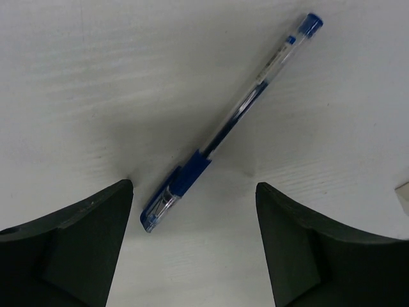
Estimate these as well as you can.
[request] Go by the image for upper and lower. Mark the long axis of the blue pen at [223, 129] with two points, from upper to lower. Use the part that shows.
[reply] [317, 15] and [142, 228]
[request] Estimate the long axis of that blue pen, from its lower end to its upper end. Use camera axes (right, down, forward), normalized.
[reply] [0.61, -0.73, -0.31]
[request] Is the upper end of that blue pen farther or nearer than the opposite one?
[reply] Nearer
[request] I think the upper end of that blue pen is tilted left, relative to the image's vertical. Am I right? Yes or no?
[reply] No
